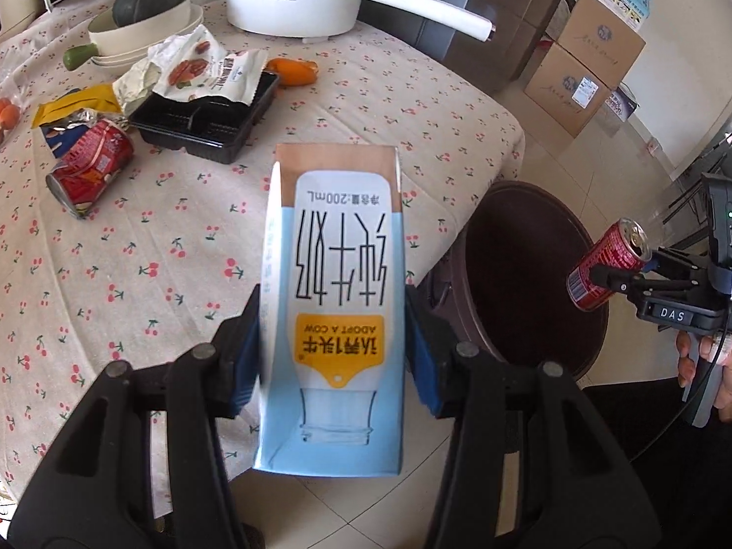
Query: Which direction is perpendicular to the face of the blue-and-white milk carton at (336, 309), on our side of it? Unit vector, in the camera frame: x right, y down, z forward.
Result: x=0.14, y=-0.16, z=-0.98
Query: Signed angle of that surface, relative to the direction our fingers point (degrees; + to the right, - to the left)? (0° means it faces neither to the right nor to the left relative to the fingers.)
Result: 2
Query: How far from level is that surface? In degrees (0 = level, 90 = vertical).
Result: 13 degrees
